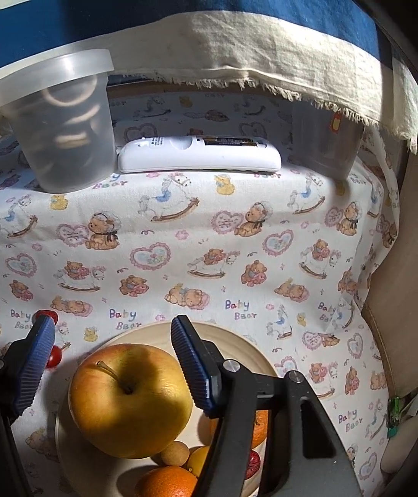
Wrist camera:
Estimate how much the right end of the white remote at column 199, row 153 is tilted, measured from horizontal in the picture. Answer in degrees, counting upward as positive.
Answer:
1
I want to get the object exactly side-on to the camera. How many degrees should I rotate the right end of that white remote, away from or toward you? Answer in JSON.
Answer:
{"turn": "toward", "degrees": 6}
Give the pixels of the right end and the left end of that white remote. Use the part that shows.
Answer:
column 281, row 157 and column 116, row 159
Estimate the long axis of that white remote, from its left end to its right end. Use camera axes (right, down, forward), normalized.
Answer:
[0.99, 0.00, 0.11]
